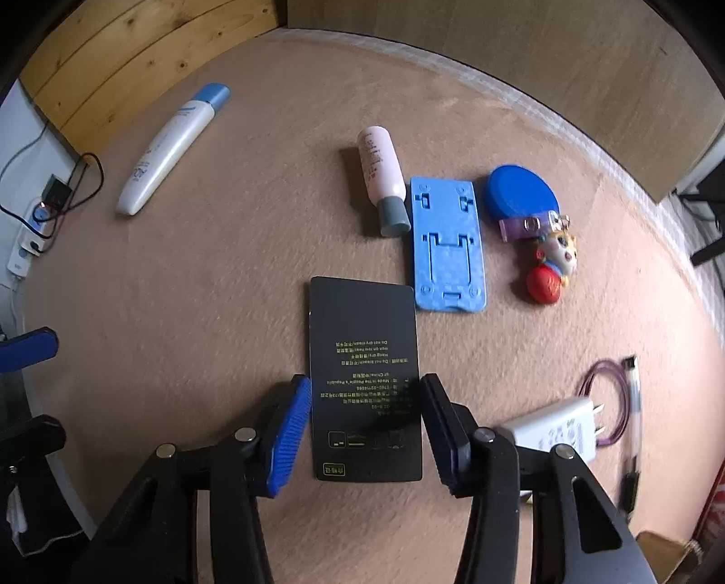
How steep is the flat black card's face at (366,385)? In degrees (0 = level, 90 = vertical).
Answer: 1°
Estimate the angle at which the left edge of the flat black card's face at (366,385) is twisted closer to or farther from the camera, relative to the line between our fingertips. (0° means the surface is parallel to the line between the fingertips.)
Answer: farther by 3°
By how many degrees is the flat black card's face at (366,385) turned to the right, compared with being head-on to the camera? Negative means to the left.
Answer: -2
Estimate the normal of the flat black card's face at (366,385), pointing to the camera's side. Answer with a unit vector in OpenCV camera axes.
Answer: [-0.05, -0.29, -0.95]
